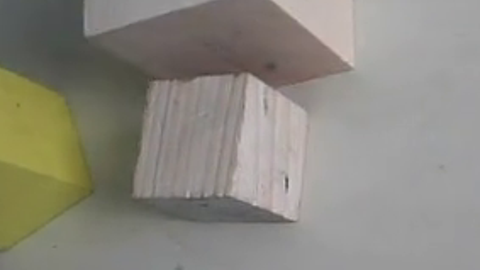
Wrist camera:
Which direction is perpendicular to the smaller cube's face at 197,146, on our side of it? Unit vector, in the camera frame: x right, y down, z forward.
(-0.56, -0.27, -0.78)
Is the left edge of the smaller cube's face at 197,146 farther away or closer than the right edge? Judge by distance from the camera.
farther away
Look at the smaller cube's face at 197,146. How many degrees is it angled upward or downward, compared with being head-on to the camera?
19° up
